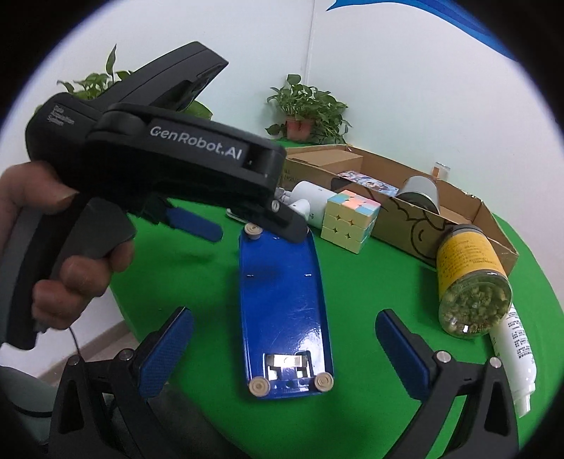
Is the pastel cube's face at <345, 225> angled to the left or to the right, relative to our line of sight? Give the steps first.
Normal (right, down, forward): (-0.58, 0.28, -0.77)
Result: left

